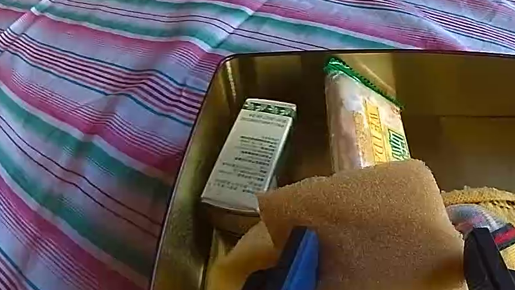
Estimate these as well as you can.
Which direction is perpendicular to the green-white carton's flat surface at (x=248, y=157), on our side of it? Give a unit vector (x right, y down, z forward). x=-0.12, y=-0.64, z=-0.76
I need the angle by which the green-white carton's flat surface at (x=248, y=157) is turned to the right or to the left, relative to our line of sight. 10 degrees left
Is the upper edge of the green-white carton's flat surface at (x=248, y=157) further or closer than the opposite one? Further
